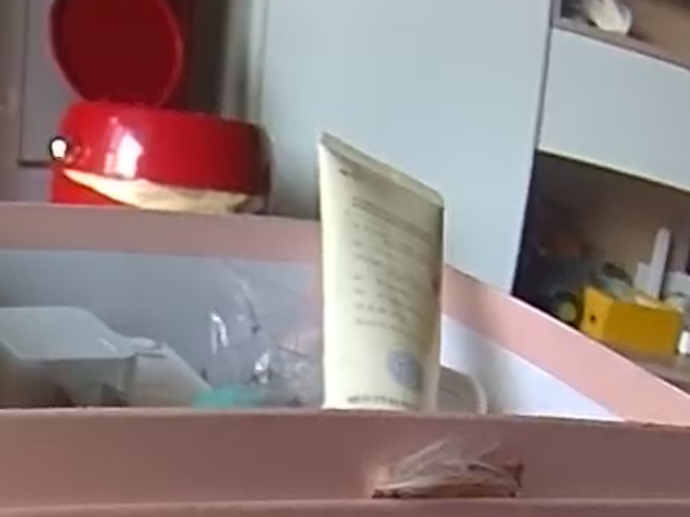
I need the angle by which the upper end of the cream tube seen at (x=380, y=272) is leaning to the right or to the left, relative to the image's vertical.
to the left by 2 degrees
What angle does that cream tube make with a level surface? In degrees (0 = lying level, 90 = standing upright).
34 degrees
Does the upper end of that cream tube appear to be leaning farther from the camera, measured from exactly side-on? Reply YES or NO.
YES
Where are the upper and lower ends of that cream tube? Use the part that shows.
(x=372, y=136) and (x=383, y=410)
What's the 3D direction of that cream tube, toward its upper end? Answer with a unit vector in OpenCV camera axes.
[0.01, -0.70, 0.71]
